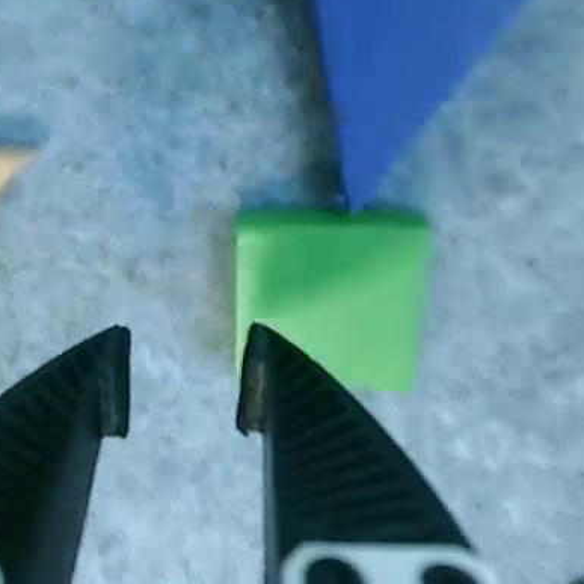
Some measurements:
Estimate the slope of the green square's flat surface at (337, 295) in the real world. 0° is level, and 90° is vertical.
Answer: 2 degrees.
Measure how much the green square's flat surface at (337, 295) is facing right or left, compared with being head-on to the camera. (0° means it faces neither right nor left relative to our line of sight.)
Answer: Right by 5 degrees.
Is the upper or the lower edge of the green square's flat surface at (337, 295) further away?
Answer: Lower.
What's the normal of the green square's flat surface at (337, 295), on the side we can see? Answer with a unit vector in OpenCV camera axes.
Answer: [0.02, 0.44, -0.90]
